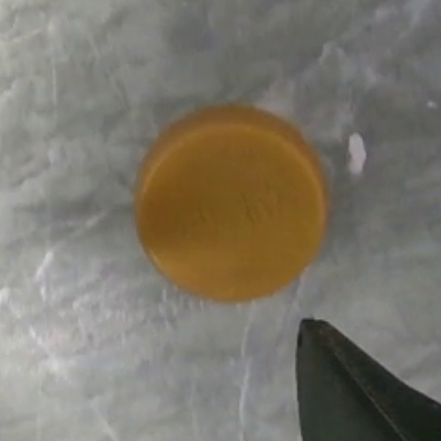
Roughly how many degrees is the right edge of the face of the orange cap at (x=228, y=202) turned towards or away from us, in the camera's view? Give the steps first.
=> Normal (right, down, forward): (-0.01, 0.31, -0.95)
Result: 0°
